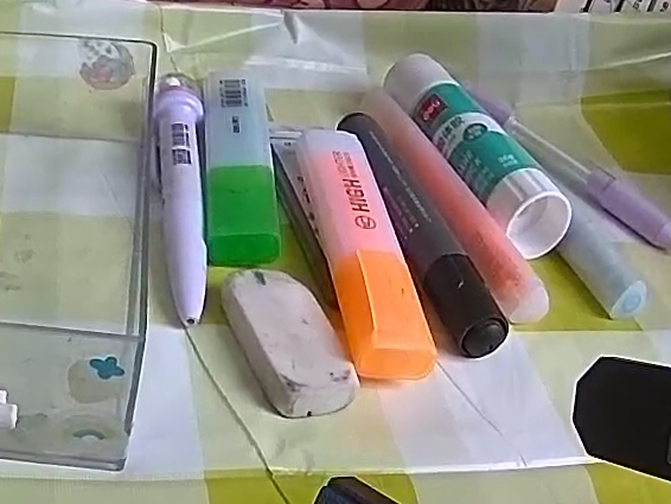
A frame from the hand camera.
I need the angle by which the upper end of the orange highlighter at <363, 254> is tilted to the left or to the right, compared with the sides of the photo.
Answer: left by 17 degrees
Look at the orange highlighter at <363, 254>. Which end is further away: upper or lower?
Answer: upper
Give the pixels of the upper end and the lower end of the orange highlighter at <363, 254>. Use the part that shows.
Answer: <322, 124> and <400, 384>
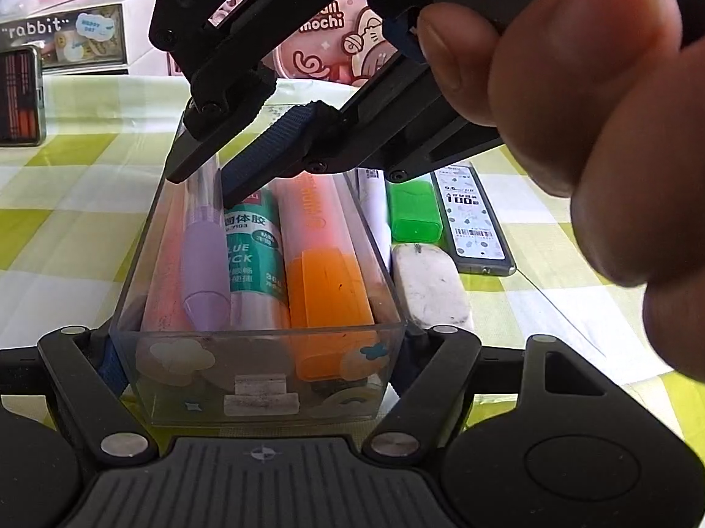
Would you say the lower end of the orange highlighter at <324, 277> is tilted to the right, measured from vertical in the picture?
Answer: yes
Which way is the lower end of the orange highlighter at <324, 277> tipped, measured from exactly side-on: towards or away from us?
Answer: towards
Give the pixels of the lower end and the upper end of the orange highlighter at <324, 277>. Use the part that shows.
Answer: <344, 381> and <303, 173>
